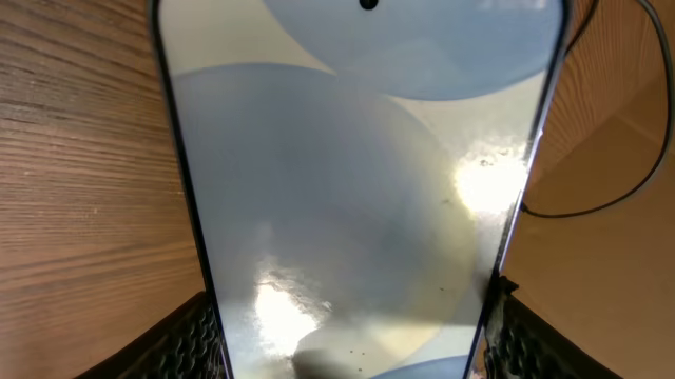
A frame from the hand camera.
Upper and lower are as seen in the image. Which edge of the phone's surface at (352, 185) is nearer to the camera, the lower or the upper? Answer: upper
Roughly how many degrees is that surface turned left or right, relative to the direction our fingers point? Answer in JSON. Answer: {"direction": "right", "degrees": 1}
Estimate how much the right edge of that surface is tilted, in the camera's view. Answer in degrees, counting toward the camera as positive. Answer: -3
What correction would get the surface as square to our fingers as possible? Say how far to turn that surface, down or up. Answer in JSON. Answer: {"turn": "up", "degrees": 4}
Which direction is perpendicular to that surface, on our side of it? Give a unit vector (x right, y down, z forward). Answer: x=0.01, y=0.49, z=-0.87
